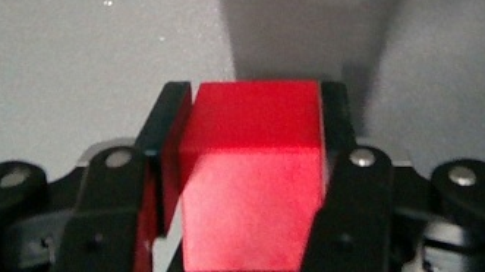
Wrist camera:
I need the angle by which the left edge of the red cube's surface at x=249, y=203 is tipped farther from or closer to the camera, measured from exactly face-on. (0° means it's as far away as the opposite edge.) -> Farther from the camera by 2 degrees.
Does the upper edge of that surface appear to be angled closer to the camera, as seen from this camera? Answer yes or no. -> Yes.
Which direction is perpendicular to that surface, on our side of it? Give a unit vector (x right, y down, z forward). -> [-0.05, 0.54, -0.84]
